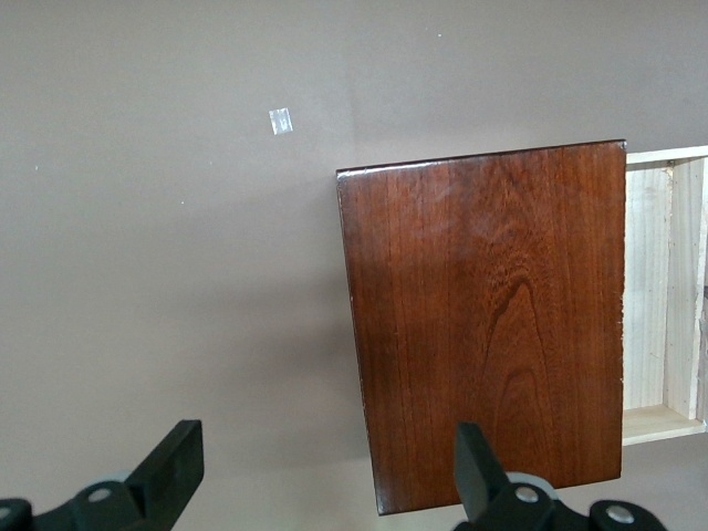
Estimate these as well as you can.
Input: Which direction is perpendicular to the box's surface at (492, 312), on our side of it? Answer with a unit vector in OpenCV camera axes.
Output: x=0.07, y=0.19, z=-0.98
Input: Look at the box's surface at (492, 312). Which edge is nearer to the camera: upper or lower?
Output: The upper edge.
